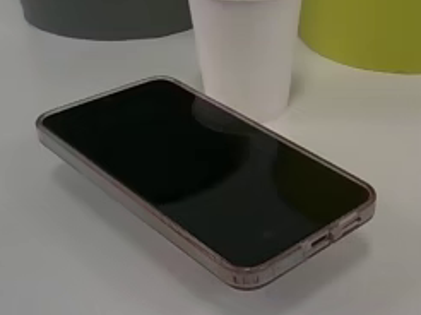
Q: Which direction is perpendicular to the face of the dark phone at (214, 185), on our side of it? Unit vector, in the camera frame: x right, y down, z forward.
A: (-0.05, -0.85, -0.53)
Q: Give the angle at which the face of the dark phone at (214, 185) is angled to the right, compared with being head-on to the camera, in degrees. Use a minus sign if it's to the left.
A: -5
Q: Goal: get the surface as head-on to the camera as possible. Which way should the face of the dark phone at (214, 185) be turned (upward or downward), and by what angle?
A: turn it 56° downward
